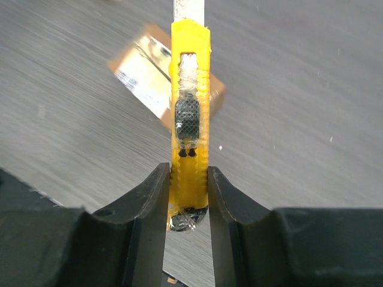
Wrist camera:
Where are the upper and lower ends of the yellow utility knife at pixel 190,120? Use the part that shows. 191,0 and 189,231
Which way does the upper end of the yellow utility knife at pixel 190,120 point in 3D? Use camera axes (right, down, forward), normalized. x=0.01, y=-0.99, z=-0.13
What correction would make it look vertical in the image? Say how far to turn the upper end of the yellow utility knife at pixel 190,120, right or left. turn it 1 degree left
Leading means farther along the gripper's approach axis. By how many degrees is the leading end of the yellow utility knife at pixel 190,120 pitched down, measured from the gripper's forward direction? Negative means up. -47
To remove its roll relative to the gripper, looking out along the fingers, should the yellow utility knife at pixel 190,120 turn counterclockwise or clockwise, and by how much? 0 degrees
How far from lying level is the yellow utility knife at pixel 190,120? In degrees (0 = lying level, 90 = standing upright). 18 degrees
